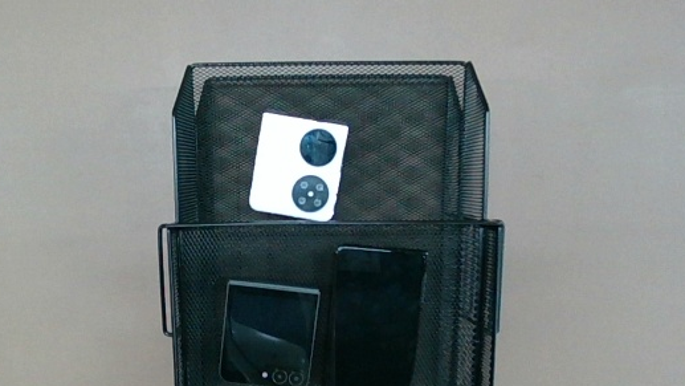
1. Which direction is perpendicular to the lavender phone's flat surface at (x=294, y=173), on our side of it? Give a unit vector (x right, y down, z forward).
(0.06, 0.03, -1.00)
